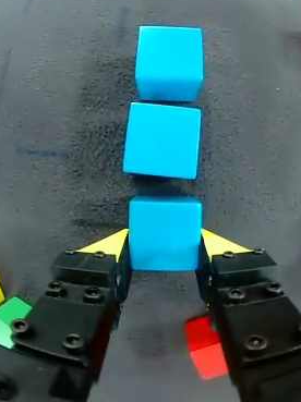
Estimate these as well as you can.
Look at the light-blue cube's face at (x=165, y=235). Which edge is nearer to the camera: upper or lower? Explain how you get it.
Normal (right, down, forward): x=-0.04, y=0.13, z=-0.99
Result: upper

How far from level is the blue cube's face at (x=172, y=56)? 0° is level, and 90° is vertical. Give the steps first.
Normal (right, down, forward): x=-0.04, y=0.09, z=-1.00
Up: x=-0.03, y=0.11, z=-0.99
Result: 1 degree

